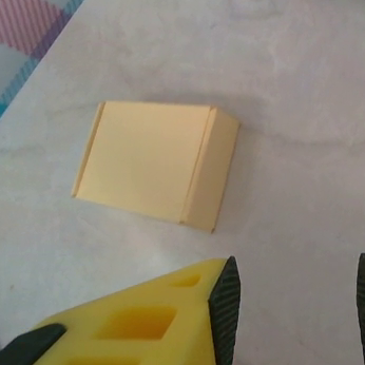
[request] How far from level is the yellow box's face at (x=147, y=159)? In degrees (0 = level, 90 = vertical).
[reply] 1 degree
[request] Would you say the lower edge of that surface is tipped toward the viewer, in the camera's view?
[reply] yep
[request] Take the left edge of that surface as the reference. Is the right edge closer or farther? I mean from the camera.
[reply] closer
